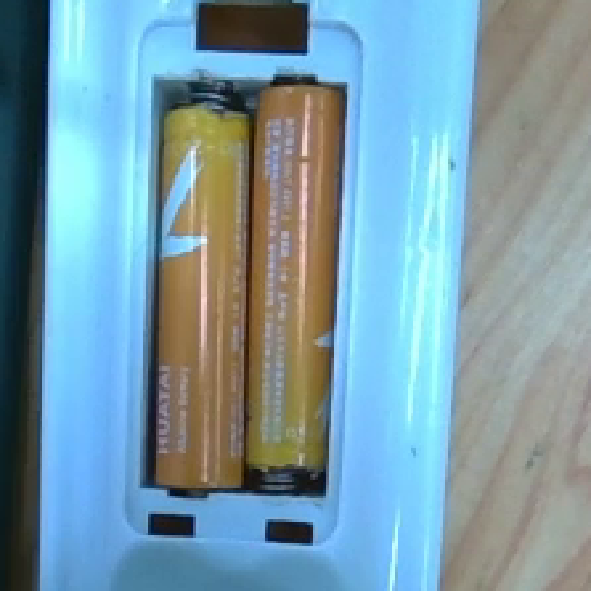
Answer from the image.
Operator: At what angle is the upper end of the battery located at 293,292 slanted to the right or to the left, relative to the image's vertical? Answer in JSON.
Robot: {"direction": "right", "degrees": 3}
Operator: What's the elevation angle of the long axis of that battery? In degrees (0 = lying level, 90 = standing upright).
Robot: 2°
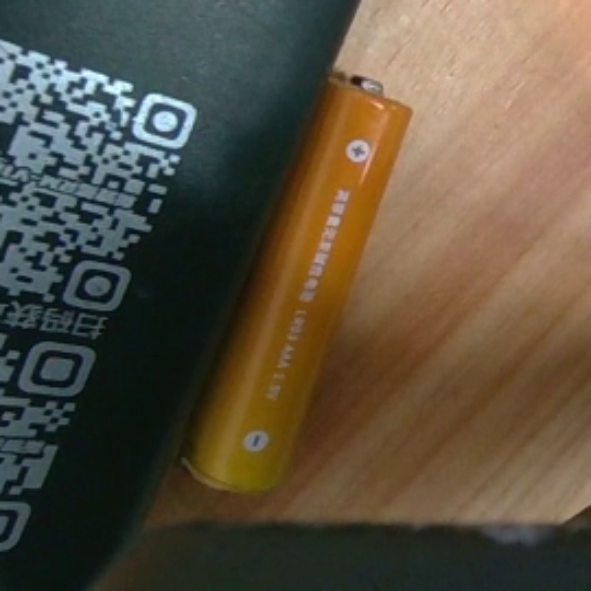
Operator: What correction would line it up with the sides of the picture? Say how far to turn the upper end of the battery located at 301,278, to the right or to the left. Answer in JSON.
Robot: {"turn": "left", "degrees": 20}
